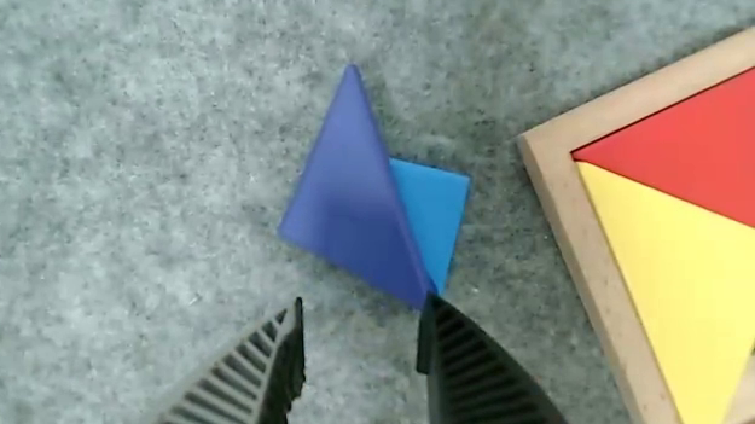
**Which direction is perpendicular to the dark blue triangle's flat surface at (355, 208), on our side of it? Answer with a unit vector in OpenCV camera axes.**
[-0.10, 0.07, -0.99]

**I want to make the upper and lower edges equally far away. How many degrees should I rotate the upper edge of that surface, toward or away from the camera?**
turn it away from the camera by 4 degrees

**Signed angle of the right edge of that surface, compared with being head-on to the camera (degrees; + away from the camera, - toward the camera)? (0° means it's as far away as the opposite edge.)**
-8

